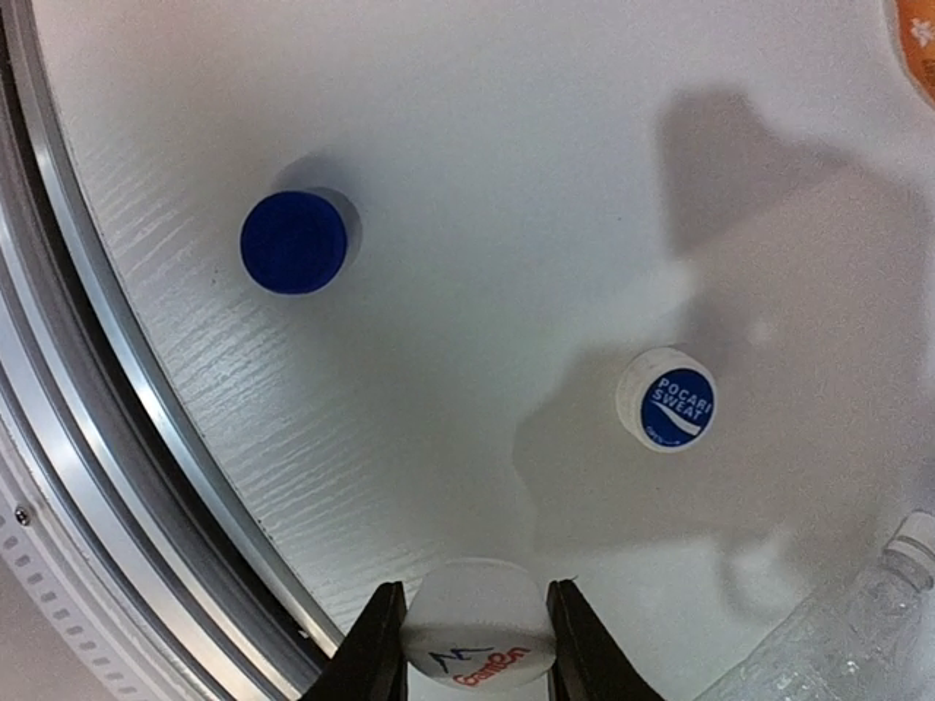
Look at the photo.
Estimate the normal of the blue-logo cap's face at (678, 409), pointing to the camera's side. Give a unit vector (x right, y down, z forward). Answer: x=0.01, y=0.18, z=-0.98
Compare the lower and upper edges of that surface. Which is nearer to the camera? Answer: upper
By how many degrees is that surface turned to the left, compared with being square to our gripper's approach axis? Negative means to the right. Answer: -1
